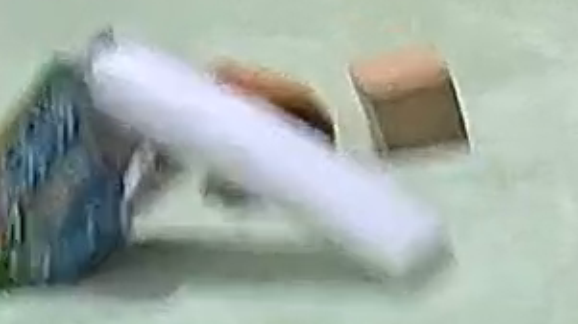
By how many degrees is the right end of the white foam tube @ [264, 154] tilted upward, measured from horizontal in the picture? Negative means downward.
-30
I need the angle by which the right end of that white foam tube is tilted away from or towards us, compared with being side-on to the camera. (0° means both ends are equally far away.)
17° towards us
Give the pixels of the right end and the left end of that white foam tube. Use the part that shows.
[434, 260] and [87, 60]
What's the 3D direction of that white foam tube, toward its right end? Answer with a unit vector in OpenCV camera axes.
[0.83, 0.49, -0.26]
